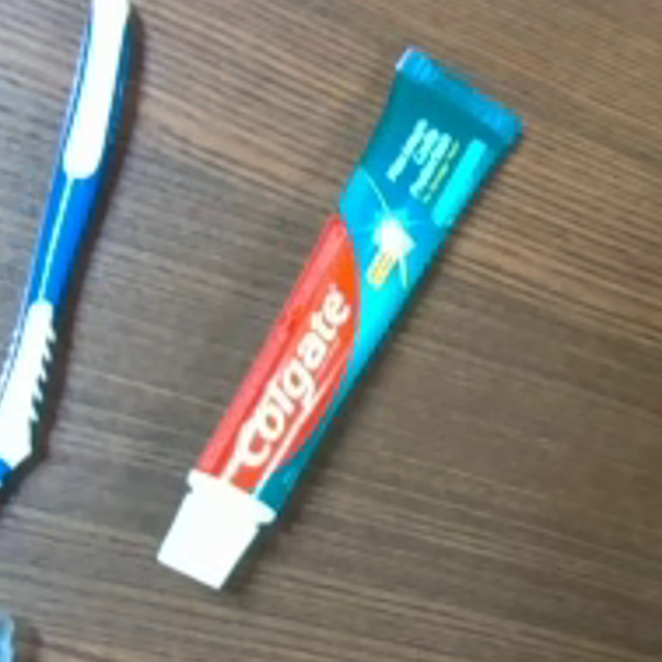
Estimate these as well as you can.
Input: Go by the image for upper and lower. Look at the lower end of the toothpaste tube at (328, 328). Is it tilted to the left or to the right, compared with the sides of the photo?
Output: Left
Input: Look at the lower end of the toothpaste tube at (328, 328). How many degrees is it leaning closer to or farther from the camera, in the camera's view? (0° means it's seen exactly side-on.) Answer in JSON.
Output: {"direction": "closer", "degrees": 17}
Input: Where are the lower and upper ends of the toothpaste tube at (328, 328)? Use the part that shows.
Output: (186, 574) and (470, 85)
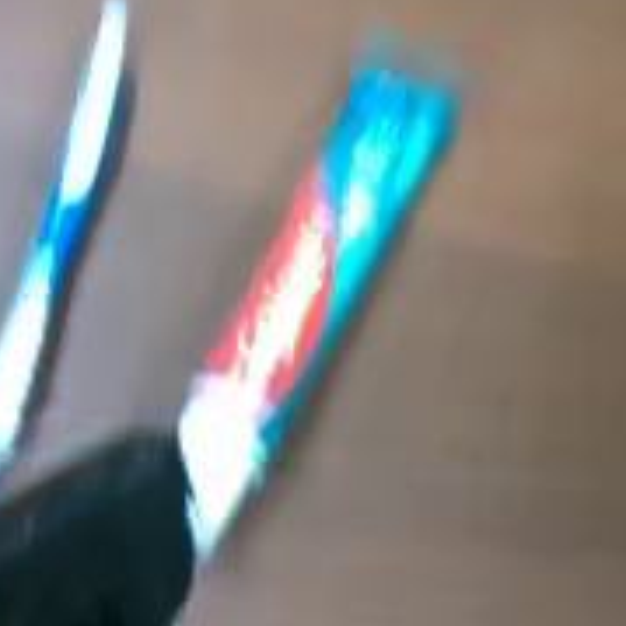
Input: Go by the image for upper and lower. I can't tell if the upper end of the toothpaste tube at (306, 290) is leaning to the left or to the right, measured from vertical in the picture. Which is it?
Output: Right
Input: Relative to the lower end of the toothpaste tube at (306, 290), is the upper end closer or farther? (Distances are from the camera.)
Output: Farther
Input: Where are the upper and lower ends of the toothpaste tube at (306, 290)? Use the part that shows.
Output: (427, 65) and (170, 546)
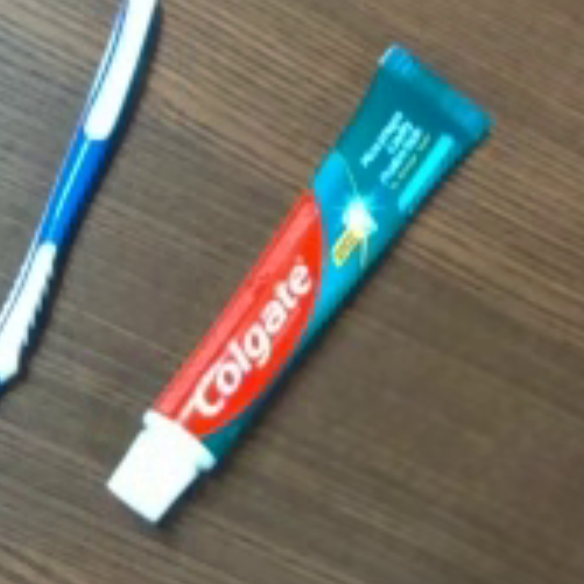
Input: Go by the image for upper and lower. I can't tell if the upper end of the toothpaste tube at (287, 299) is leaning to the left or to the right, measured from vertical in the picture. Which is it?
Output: Right
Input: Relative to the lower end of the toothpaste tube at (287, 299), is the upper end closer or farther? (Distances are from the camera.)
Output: Farther
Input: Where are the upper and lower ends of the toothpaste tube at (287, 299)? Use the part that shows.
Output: (451, 81) and (131, 507)
